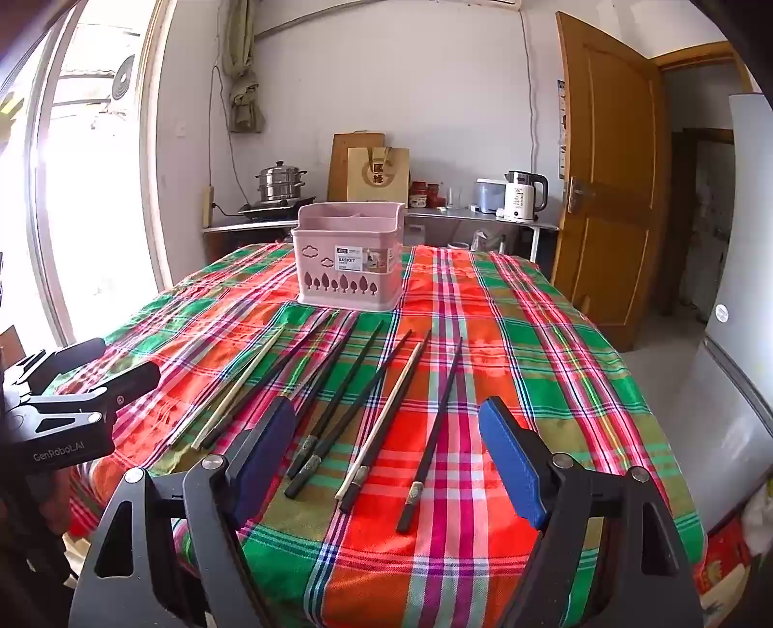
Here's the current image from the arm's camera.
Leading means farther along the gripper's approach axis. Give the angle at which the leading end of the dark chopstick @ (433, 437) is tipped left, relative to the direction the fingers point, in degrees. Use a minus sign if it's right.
-20
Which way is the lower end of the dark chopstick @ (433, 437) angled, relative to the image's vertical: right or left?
left
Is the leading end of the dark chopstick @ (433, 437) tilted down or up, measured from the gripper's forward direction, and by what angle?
13° up
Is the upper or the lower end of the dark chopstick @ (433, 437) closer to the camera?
the lower end
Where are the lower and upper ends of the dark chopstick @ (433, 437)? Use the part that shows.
(399, 533) and (461, 338)
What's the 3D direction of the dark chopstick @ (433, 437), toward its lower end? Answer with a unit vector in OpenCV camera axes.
(-0.33, 0.41, -0.85)
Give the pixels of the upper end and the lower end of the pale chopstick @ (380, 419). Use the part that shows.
(423, 336) and (336, 499)
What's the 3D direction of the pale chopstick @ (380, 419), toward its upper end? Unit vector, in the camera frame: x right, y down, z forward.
(0.34, -0.42, 0.84)
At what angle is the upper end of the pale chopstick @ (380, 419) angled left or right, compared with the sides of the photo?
28° right
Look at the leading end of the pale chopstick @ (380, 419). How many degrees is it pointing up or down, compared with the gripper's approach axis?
14° up
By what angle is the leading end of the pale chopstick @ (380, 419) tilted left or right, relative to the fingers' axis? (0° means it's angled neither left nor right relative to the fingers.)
21° right
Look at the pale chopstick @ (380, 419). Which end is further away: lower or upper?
the upper end
